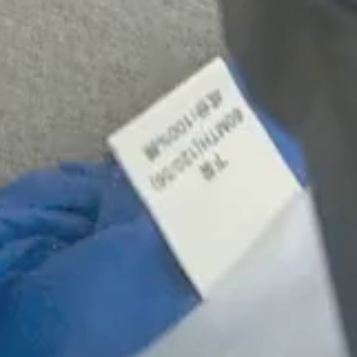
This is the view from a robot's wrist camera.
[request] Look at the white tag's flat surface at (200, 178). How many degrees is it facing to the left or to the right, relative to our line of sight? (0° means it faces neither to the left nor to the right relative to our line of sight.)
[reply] right by 29°
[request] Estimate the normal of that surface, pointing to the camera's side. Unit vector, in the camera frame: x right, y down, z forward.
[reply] x=0.46, y=-0.07, z=-0.88
